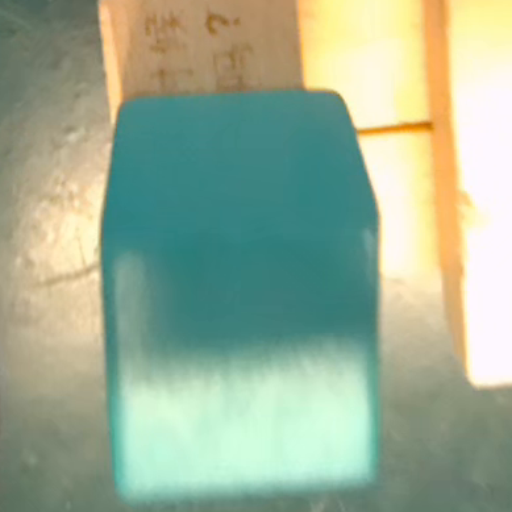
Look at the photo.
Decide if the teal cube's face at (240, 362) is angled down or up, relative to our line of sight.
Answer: down
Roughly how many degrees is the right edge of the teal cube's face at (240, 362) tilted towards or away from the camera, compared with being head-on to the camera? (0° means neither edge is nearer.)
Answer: 2 degrees away from the camera
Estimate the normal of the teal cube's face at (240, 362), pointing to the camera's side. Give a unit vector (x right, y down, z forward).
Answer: (0.04, 0.46, -0.88)
